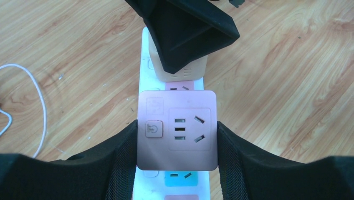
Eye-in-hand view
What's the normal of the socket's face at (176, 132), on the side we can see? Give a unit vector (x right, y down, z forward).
(0.00, -0.28, -0.96)
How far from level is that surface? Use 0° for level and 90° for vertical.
3°.
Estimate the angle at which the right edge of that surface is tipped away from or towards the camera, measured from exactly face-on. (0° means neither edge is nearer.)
0°.
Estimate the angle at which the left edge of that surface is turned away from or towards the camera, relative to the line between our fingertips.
1° towards the camera.
